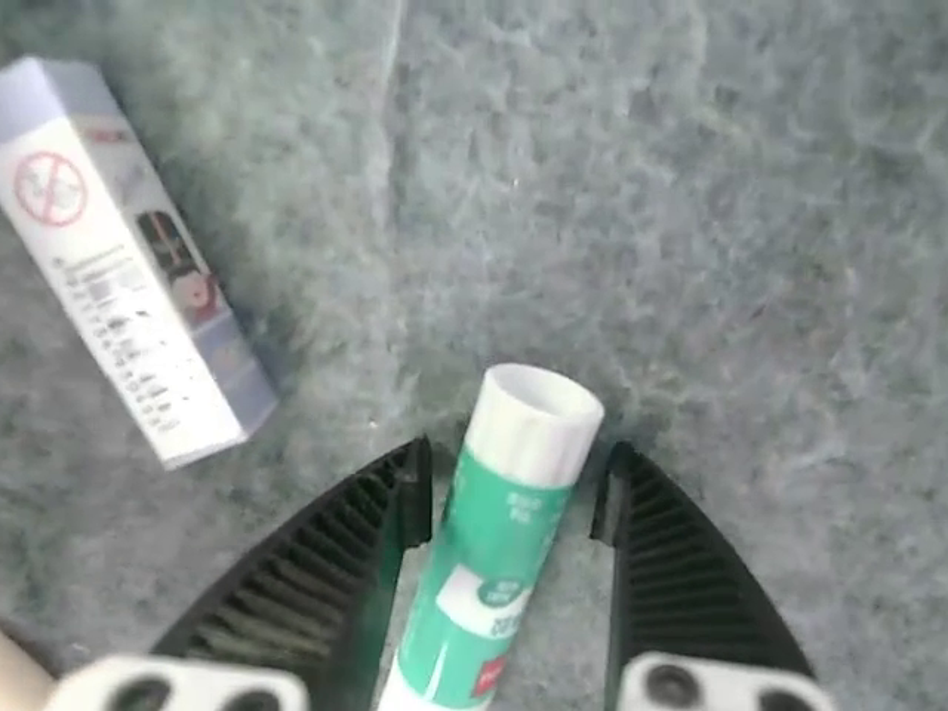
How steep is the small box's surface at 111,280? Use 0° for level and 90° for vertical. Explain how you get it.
Normal (right, down, forward): (0.00, 0.26, -0.97)
Up: (-0.04, 0.27, -0.96)
Result: 3°

